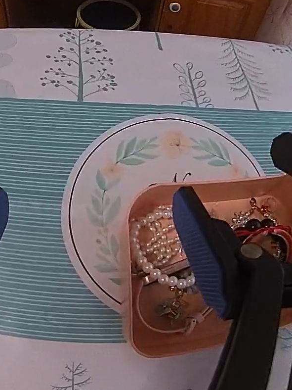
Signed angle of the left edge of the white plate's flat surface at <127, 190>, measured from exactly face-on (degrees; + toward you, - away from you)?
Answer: 9
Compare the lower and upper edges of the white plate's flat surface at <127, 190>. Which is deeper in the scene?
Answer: upper
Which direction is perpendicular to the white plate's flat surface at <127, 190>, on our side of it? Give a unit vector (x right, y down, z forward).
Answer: x=0.19, y=-0.36, z=-0.91
